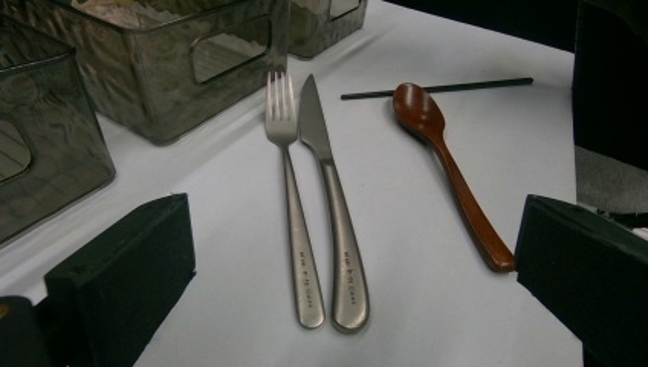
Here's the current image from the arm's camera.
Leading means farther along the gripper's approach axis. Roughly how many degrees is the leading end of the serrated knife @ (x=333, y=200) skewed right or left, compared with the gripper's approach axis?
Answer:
10° left
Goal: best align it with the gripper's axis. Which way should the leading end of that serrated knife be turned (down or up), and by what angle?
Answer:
Turn it 29° down
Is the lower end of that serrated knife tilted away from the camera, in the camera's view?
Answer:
No
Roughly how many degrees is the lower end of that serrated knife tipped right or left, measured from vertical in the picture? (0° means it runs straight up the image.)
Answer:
13° right
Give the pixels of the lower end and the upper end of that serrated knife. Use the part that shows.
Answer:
(x=364, y=330) and (x=304, y=76)
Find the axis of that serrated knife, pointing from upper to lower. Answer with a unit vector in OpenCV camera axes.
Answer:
[0.16, 0.71, -0.68]
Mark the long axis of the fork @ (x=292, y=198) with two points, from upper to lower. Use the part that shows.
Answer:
(x=273, y=72) and (x=312, y=328)
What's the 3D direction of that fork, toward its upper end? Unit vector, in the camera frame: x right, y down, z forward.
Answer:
[-0.18, -0.71, 0.68]
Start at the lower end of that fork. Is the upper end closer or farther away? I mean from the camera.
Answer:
Farther away
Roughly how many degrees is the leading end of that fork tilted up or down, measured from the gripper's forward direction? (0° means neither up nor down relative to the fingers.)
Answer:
29° up
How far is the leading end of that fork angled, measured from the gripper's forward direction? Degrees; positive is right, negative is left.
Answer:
-12
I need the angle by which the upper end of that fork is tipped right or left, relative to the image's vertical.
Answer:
9° left
